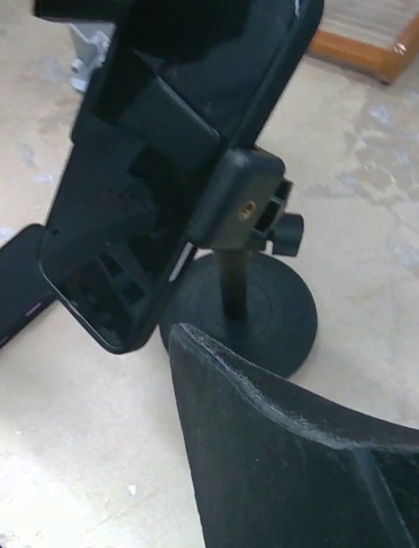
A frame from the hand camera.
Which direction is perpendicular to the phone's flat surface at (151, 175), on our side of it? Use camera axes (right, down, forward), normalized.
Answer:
[-0.51, 0.05, -0.86]
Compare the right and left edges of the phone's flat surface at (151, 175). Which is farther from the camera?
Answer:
Left
